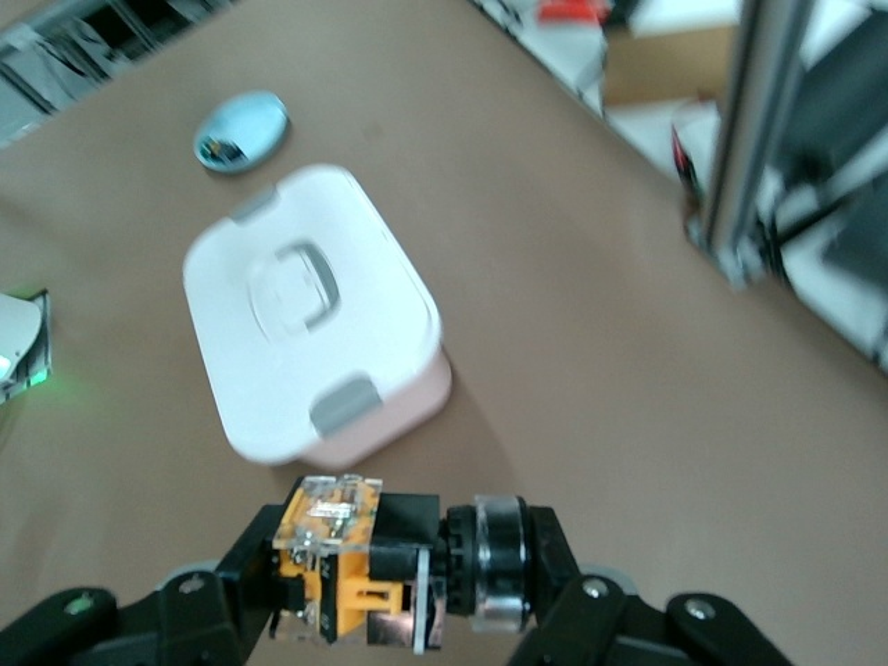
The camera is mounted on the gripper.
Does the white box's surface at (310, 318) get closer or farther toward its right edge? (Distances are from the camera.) Closer
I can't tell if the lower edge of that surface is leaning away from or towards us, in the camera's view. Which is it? Towards us
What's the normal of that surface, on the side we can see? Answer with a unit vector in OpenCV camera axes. (-0.28, -0.45, -0.85)
